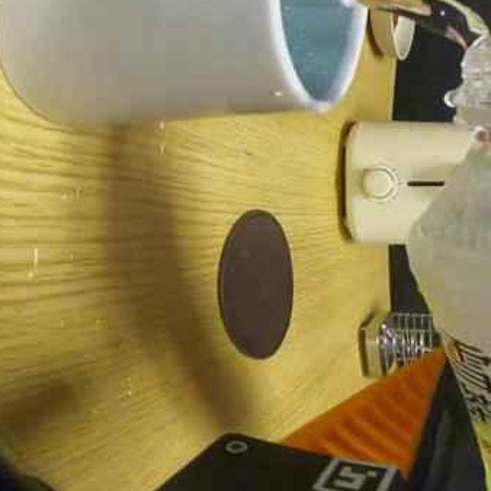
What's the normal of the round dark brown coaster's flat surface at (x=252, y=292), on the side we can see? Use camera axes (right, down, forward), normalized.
[0.87, 0.04, -0.49]

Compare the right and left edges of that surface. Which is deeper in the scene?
Right

